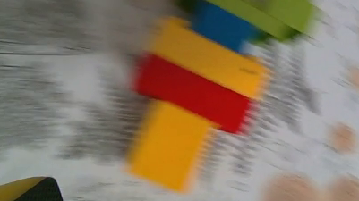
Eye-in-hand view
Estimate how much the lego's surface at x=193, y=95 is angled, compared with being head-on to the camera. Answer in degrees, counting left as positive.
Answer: -7
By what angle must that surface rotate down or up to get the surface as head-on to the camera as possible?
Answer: Turn it down by 1°
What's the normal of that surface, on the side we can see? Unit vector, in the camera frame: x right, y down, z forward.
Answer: [0.08, 0.01, -1.00]
